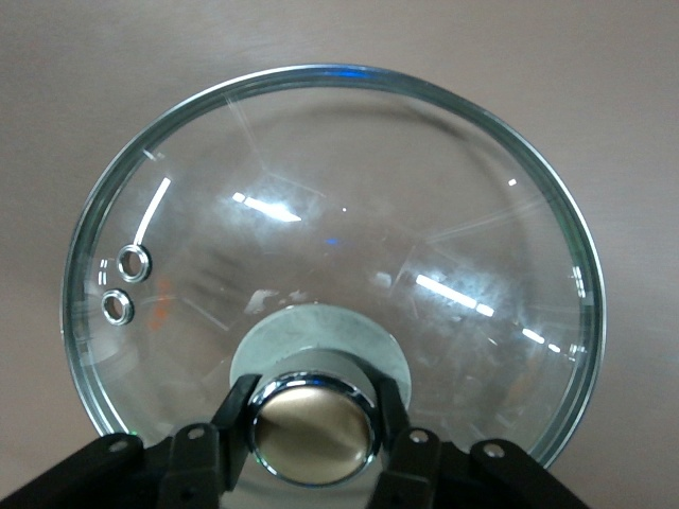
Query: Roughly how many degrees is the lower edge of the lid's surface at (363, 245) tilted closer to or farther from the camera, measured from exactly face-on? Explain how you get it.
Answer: Normal (right, down, forward): (-0.03, 0.22, -0.98)
Result: farther by 11°
